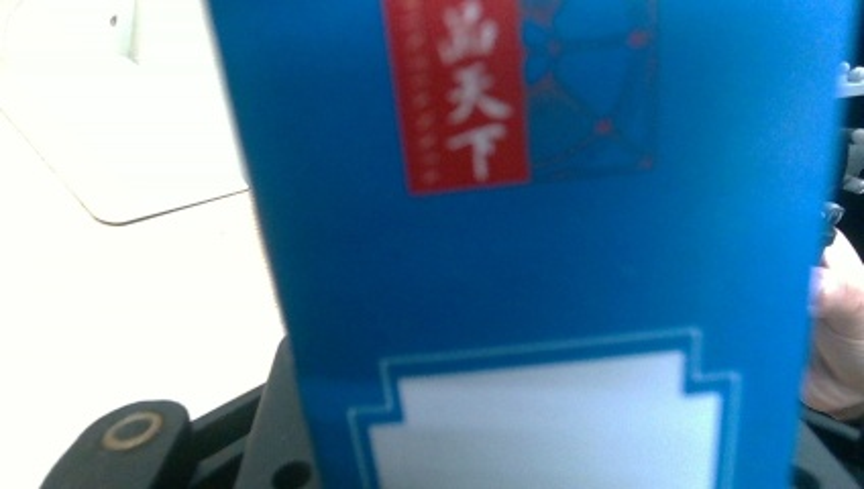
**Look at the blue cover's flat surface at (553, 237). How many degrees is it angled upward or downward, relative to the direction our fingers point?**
1° down

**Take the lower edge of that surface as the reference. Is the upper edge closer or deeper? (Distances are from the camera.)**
closer

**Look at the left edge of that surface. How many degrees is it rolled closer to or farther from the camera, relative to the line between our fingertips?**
2° farther

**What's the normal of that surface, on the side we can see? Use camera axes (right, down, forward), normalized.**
[-0.04, 0.32, -0.95]

